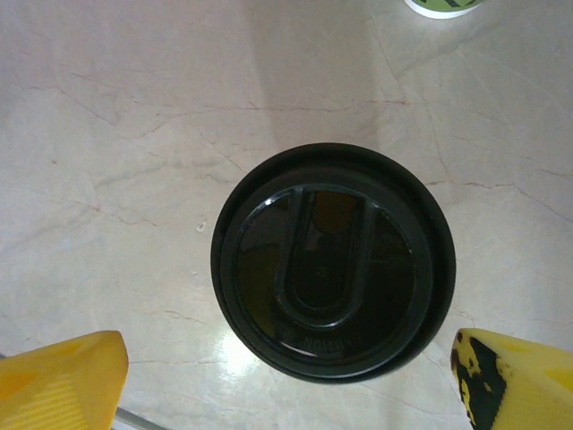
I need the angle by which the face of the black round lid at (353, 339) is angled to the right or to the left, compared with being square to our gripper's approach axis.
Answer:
Left by 12°
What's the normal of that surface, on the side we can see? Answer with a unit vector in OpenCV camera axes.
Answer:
(-0.18, 0.04, -0.98)
